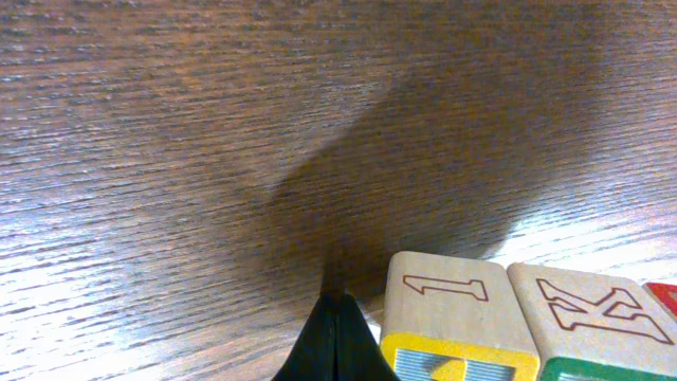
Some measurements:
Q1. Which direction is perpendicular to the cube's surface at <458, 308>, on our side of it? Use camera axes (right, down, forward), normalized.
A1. x=0.03, y=-0.87, z=-0.49

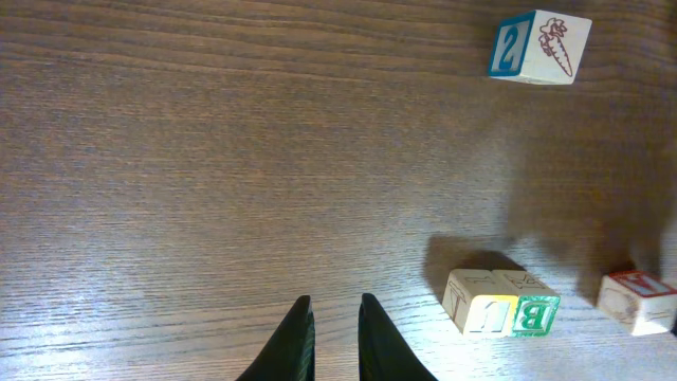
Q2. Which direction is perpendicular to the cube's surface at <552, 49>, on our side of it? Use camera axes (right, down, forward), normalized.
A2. x=0.11, y=0.31, z=-0.94

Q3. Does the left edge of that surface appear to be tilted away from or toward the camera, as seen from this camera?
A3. Toward

